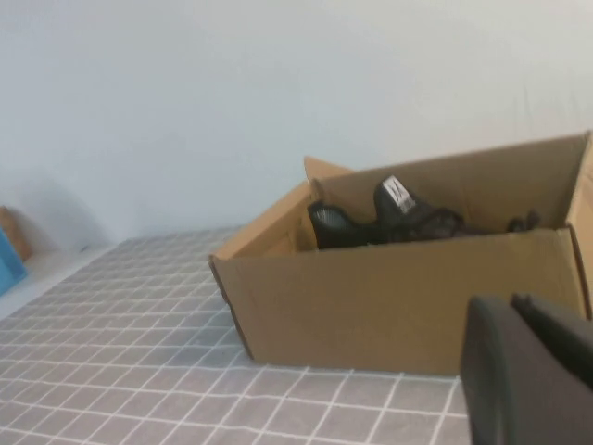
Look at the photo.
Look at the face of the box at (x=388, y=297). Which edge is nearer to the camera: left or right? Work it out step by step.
Normal (right, down, forward): (-0.47, 0.43, -0.77)
Result: The right edge
